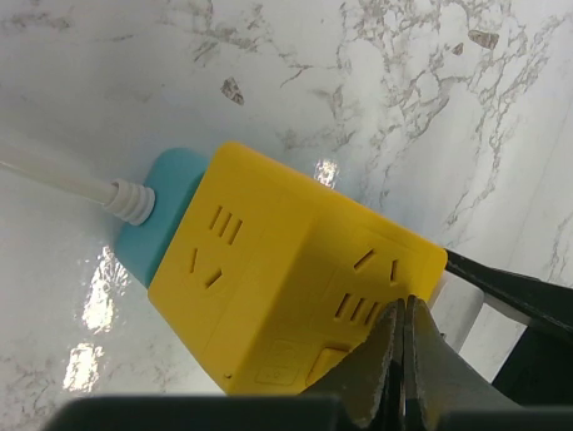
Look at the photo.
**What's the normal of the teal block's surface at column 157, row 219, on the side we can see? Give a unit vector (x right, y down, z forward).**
[-0.73, -0.33, -0.60]

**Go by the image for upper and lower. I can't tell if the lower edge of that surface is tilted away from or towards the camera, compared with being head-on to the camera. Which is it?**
Towards.

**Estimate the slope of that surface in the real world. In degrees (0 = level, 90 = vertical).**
88 degrees.

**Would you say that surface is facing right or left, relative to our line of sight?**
Left.

